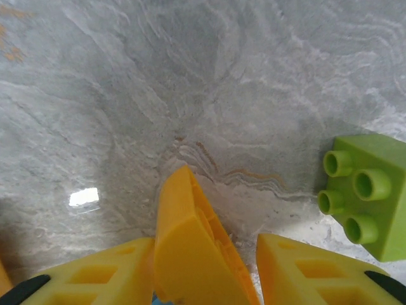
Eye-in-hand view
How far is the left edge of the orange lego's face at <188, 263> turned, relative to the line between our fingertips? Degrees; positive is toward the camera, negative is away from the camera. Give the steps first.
Normal (right, down, forward): [0.10, 0.34, -0.94]
Line between the fingertips: [1.00, -0.02, -0.01]
Result: 6
